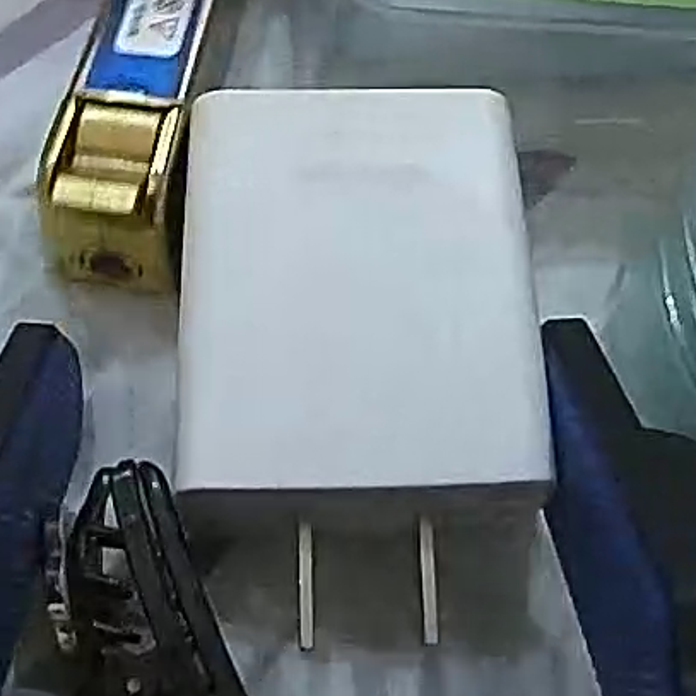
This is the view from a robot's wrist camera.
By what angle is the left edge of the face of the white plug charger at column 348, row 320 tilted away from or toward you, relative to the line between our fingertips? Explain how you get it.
Normal (right, down, forward): (0.06, -0.39, -0.92)
Line between the fingertips: (1.00, 0.00, 0.07)
Result: 0 degrees

